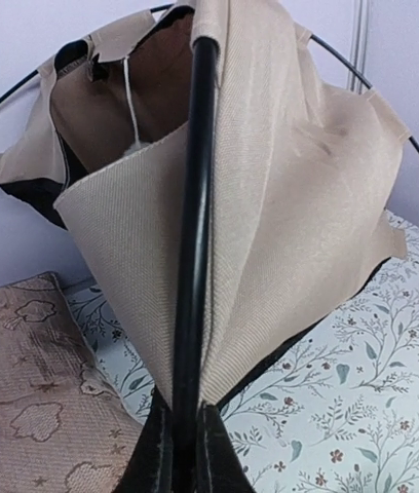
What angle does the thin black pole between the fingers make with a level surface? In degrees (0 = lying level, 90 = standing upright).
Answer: 47°
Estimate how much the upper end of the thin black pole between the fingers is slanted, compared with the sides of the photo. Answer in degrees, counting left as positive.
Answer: -4
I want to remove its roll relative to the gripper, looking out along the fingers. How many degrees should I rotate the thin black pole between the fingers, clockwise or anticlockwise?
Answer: turn it 5° anticlockwise
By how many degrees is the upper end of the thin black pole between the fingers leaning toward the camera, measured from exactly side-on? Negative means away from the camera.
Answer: -3
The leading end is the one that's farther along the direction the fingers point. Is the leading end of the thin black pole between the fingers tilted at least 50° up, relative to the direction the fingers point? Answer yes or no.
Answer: yes
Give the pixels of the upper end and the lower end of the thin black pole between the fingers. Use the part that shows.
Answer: <207, 38> and <177, 492>
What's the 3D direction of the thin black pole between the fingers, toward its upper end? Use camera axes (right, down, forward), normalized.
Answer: (0.06, -0.99, 0.09)
